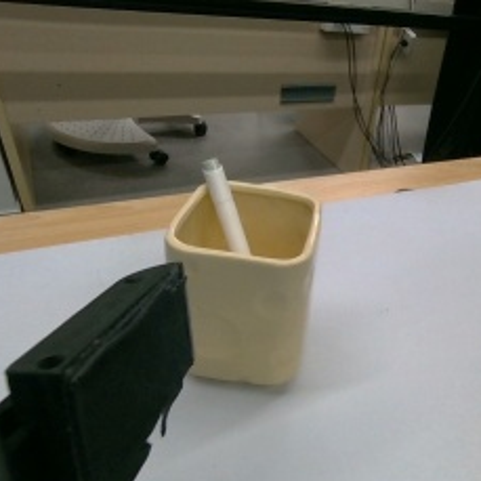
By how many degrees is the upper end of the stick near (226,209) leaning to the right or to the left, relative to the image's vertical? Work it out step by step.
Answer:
Ends: upper (208,159); lower (243,257)
Result: Left by 19 degrees
